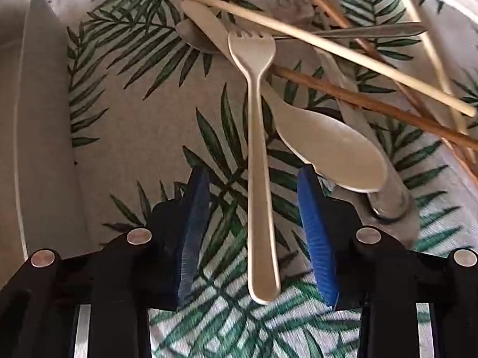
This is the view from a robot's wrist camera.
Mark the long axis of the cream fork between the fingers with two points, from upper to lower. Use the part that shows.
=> (252, 29) and (264, 303)
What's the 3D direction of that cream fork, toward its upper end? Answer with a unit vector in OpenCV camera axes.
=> (-0.03, -1.00, 0.09)
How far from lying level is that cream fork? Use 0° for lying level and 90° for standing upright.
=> 10°
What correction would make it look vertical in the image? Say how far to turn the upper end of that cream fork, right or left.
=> Turn it right by 2°
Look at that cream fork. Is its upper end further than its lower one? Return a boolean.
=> True
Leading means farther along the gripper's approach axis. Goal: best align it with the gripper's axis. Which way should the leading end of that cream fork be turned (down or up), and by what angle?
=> Turn it down by 54°
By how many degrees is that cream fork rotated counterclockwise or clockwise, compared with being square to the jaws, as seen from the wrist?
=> Counterclockwise by 3°
